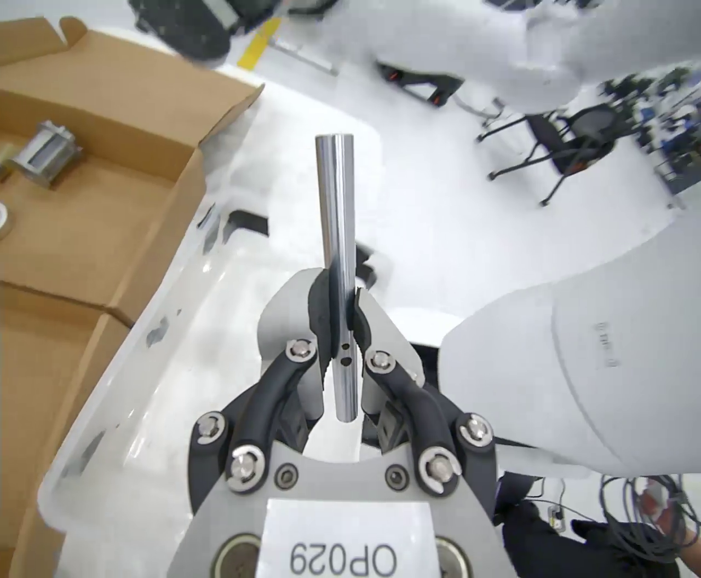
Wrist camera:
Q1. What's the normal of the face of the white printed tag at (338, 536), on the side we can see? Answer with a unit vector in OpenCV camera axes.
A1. [0.02, -0.81, -0.58]

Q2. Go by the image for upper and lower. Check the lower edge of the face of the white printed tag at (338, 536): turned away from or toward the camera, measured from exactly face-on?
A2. Toward

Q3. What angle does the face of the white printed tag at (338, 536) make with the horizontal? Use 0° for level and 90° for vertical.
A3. 35°

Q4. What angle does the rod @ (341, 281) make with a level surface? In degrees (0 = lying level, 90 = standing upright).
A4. 41°

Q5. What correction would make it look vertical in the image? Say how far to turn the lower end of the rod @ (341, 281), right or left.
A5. Turn it 3° left

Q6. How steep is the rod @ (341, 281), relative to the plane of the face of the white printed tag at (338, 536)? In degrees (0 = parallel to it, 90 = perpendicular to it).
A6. 74°

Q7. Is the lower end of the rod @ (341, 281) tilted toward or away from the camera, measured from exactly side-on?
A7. Away

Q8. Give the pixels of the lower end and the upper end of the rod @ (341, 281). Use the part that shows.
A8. (347, 422) and (334, 134)

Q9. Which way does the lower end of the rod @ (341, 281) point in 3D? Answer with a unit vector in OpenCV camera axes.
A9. [0.03, 0.94, 0.33]

